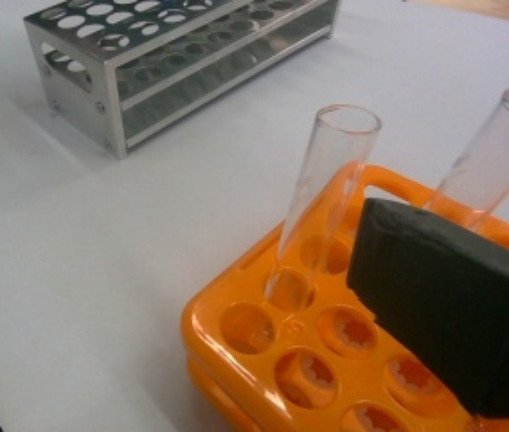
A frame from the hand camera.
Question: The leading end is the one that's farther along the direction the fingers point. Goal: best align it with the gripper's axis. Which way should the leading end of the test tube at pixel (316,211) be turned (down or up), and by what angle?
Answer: Turn it up by 65 deg.

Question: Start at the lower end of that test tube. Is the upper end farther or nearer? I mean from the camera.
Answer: Nearer.

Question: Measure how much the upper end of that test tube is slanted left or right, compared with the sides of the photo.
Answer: Right by 19 deg.

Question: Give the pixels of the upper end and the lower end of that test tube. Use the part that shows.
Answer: (352,105) and (282,308)

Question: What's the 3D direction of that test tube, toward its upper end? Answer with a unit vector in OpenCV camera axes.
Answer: x=0.14, y=-0.73, z=-0.66

